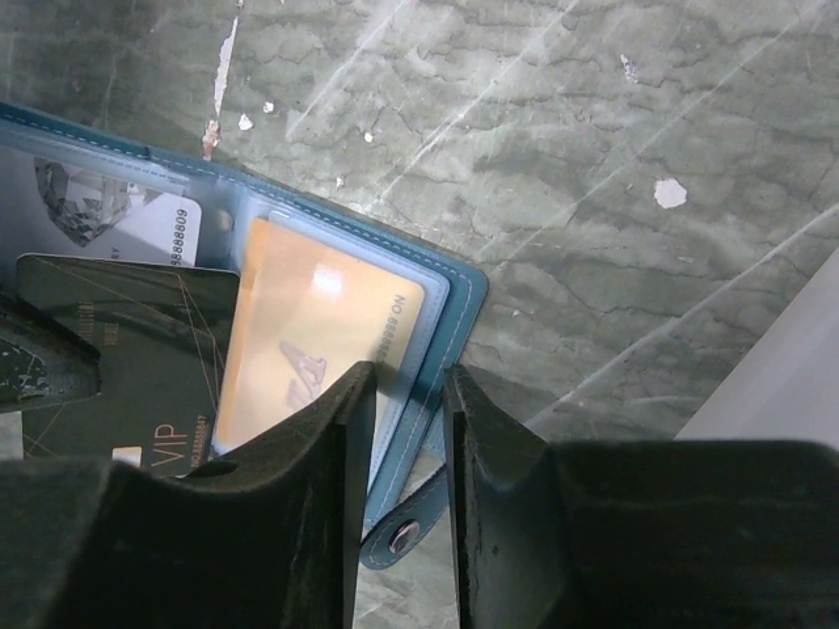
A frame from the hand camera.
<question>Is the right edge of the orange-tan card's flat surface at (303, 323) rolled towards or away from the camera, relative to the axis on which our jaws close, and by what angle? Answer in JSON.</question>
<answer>{"direction": "towards", "degrees": 13}</answer>
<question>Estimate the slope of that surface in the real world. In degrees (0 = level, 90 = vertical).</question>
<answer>1 degree.</answer>
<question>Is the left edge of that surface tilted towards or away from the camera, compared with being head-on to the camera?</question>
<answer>Away.</answer>
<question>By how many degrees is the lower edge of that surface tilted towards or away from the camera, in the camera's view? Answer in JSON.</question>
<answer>{"direction": "away", "degrees": 25}</answer>
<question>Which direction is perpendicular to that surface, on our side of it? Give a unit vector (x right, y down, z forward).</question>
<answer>(-0.25, 0.37, -0.89)</answer>
